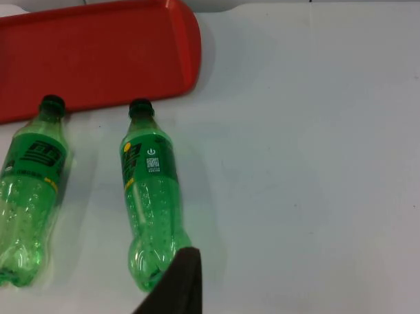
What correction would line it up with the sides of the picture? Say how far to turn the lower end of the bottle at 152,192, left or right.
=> Turn it left by 6 deg.
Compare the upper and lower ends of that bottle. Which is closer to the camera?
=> Lower.
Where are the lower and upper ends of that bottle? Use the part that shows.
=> 161,289 and 142,99
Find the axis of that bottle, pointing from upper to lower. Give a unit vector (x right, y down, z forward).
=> [0.16, 0.79, -0.60]
